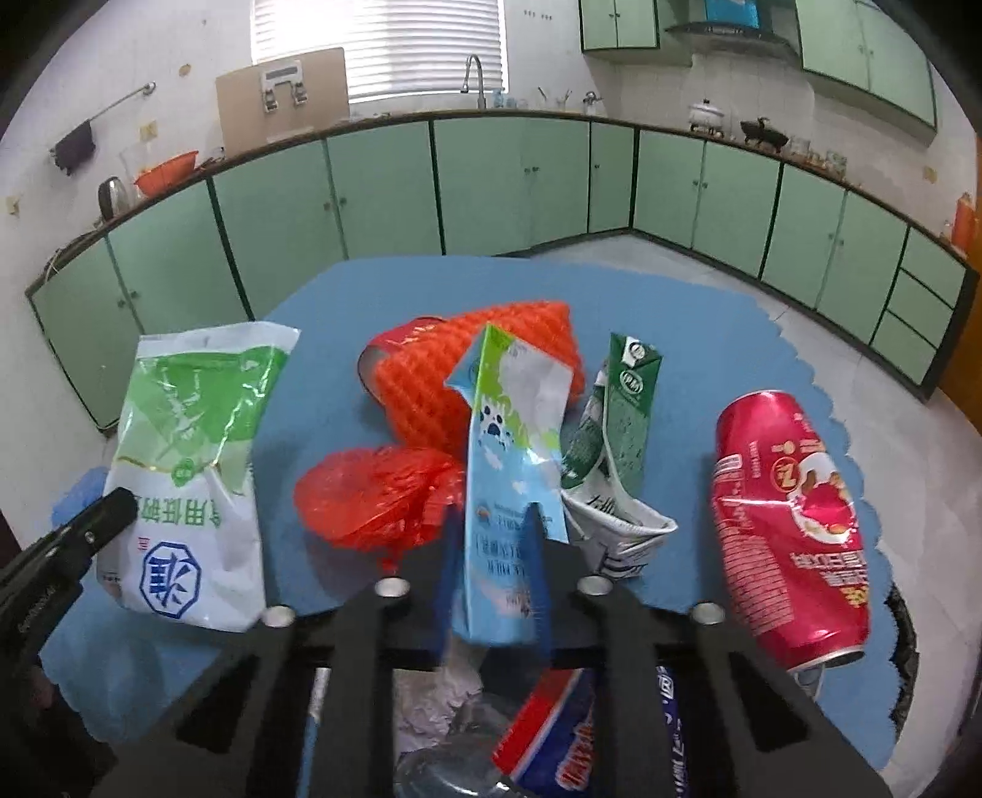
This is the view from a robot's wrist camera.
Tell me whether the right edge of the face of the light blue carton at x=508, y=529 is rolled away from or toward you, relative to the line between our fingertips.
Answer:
away
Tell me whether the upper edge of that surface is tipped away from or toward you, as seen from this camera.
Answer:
away
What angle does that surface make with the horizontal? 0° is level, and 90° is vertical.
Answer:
43°
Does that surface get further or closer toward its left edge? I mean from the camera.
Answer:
closer
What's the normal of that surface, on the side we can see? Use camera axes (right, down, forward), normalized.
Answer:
x=0.63, y=-0.51, z=-0.59
